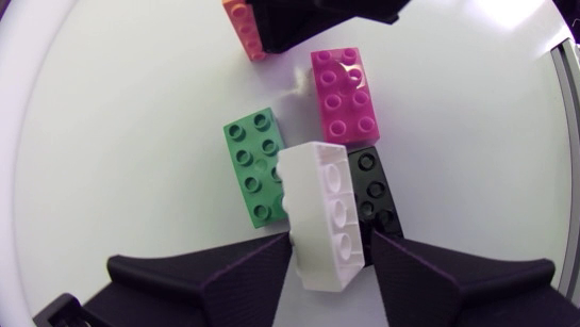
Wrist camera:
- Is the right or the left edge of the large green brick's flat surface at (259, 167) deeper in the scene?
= The left edge.
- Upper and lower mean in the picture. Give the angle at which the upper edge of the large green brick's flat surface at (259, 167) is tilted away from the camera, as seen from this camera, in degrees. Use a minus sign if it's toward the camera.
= 9
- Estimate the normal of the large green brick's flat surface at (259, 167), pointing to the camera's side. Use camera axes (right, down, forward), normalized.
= (-0.15, -0.17, -0.97)
